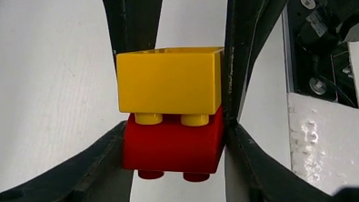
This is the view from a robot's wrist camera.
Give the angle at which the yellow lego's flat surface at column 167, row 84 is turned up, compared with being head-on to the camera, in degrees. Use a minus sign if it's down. -7
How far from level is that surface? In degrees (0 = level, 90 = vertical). 44°
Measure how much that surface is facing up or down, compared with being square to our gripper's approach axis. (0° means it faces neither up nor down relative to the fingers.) Up by 42°
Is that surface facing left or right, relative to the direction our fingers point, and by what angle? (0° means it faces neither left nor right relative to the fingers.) Left by 11°
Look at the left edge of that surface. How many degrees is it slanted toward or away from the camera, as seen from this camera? Away from the camera by 12°
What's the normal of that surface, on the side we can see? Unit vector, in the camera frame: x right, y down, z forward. x=-0.18, y=0.17, z=-0.97
